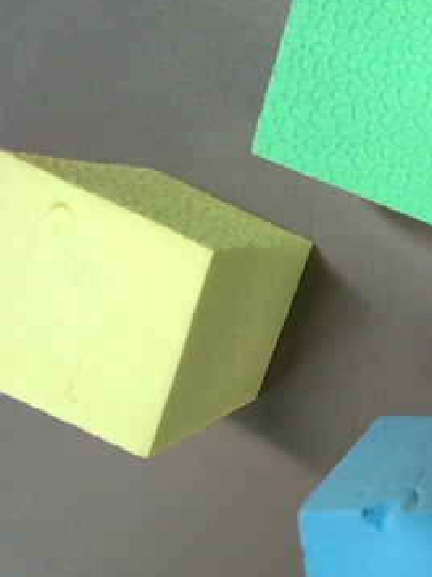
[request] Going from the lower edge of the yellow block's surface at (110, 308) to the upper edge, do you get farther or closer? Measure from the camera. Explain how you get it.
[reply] Normal (right, down, forward): [-0.50, 0.11, -0.86]
Result: Closer
